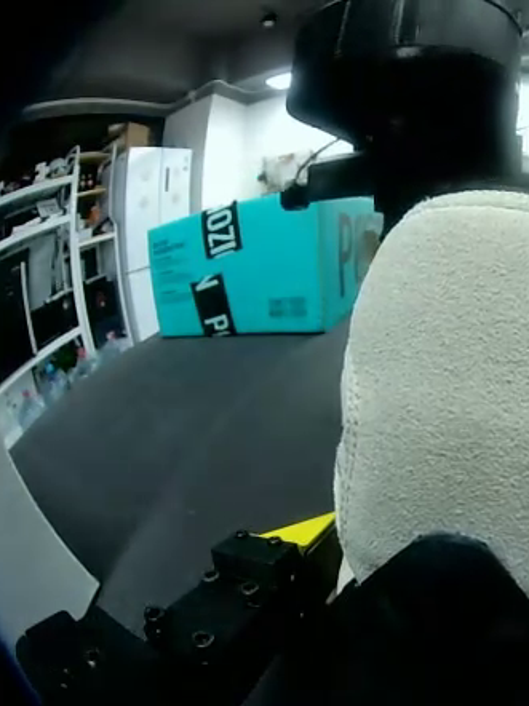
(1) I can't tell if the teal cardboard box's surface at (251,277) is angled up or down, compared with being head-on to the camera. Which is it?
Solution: Down.
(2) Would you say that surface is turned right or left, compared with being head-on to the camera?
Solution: Left.
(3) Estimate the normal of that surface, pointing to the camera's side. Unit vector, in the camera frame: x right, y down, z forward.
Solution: x=-0.49, y=0.39, z=-0.78
